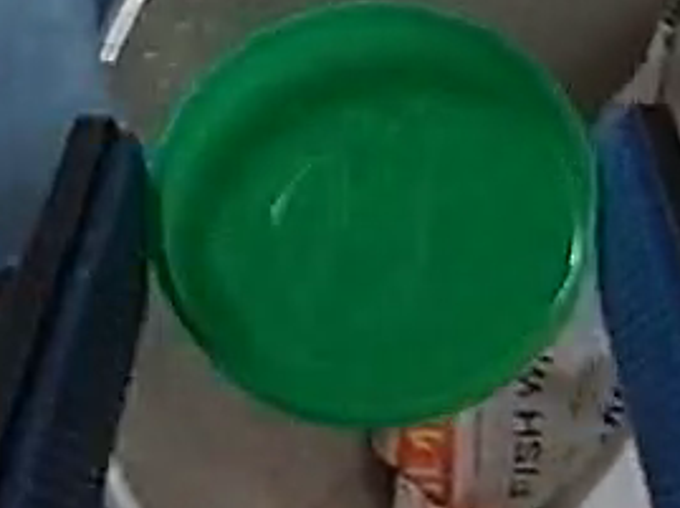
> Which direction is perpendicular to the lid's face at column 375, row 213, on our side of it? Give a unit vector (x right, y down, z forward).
(-0.06, -0.11, -0.99)
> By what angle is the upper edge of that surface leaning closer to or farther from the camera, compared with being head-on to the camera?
8 deg farther from the camera.
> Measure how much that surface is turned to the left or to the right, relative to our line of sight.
2 deg to the left.
